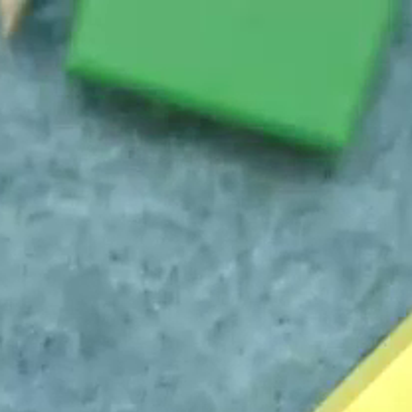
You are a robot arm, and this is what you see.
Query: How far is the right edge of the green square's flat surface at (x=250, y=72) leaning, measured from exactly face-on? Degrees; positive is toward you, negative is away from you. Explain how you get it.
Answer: Normal (right, down, forward): x=0.12, y=0.08, z=-0.99
Result: -9
